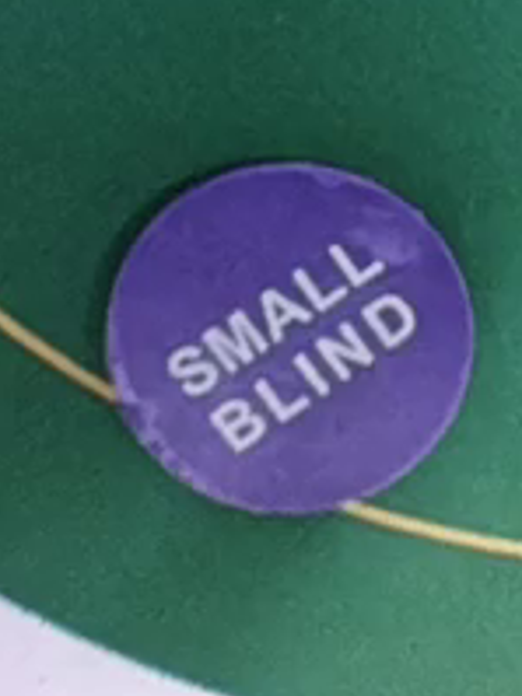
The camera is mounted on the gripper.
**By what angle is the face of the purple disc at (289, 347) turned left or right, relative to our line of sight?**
3 degrees right.

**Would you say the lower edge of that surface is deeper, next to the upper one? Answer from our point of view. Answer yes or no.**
Yes.

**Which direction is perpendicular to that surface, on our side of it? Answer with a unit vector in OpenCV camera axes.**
[0.02, 0.30, -0.95]

